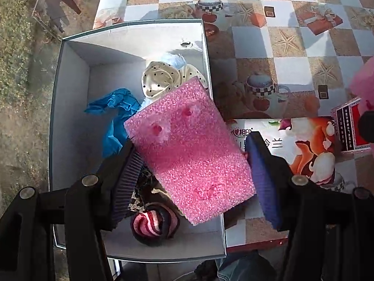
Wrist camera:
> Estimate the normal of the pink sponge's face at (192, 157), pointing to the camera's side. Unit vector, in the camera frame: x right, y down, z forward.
[0.01, 0.23, -0.97]
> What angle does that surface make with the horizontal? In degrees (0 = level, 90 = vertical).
18 deg.
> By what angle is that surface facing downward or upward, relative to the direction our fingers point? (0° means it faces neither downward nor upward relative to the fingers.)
17 deg upward.
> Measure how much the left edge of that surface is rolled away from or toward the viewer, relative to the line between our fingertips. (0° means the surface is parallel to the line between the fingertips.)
2 deg toward the viewer.
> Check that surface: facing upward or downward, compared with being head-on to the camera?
Downward.
